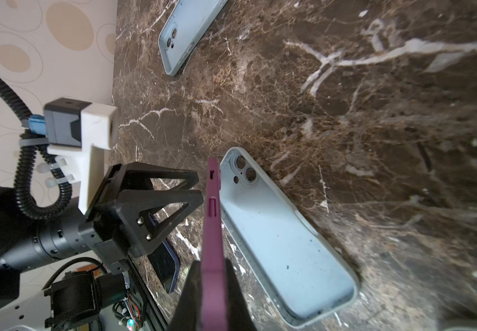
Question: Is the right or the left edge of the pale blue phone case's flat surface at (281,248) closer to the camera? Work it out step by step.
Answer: Normal (right, down, forward): [-0.63, 0.02, -0.78]
Result: right

